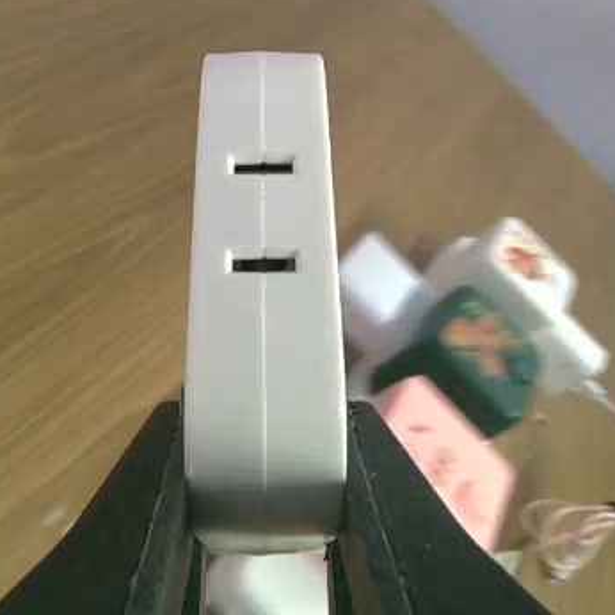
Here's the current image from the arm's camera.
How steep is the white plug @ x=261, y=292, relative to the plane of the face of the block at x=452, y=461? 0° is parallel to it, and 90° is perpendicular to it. 15 deg
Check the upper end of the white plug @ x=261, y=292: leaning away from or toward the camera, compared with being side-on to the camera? Away from the camera
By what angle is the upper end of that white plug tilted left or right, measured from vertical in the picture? Right by 1 deg
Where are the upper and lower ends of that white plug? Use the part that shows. x=266, y=53 and x=256, y=552
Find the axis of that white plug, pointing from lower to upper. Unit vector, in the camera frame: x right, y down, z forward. (0.00, -0.96, 0.28)
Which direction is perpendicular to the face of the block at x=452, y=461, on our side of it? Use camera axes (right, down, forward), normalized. (0.56, -0.47, -0.68)
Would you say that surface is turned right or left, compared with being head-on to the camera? Right
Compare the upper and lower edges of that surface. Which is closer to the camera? The lower edge
